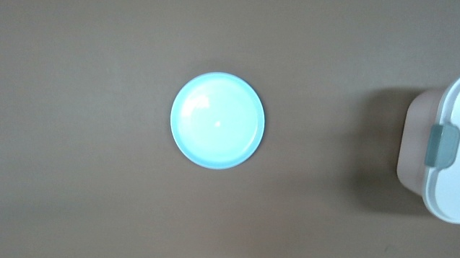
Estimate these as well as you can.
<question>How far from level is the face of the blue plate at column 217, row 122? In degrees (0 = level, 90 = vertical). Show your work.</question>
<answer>Normal (right, down, forward): [-0.05, 0.07, -1.00]
Up: [-0.05, 0.05, -1.00]
Result: 1 degree</answer>
